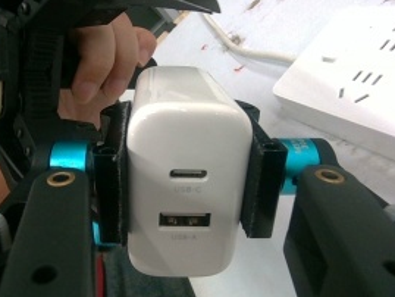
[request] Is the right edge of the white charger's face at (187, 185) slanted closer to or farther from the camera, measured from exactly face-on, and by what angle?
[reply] farther by 6 degrees
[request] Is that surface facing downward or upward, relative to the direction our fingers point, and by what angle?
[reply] down by 3 degrees
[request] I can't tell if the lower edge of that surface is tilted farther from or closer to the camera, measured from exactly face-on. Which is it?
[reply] farther
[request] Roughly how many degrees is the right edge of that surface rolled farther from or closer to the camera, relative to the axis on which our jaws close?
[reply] closer by 1 degree
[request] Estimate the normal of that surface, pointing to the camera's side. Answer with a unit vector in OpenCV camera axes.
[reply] [0.13, 0.37, -0.92]
